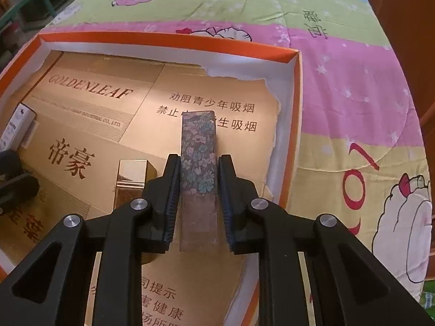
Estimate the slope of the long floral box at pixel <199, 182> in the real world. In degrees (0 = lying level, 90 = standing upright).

4 degrees.

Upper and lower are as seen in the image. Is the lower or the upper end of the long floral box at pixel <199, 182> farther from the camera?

The upper end.

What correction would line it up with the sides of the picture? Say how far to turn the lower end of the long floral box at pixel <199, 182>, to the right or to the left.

0 degrees.

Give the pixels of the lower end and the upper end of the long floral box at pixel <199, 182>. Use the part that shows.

<199, 252> and <199, 110>

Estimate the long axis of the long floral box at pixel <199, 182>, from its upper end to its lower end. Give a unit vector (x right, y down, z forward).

(0.03, 0.95, -0.32)

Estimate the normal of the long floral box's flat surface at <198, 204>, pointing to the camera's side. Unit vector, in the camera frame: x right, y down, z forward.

(-0.07, -0.29, -0.96)

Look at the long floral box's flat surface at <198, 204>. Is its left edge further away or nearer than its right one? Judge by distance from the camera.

Further away.

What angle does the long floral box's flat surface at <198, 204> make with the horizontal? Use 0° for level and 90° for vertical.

6 degrees.

